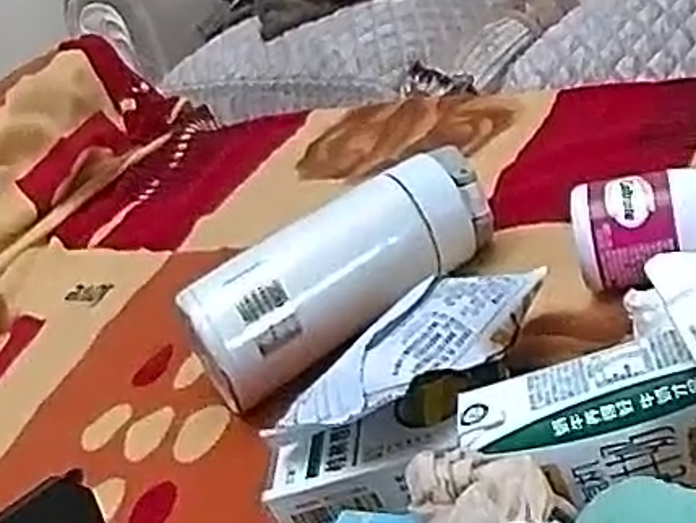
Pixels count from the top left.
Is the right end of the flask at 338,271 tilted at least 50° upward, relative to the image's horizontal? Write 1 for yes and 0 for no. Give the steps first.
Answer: Ends: right 477,179; left 203,367
Result: 0
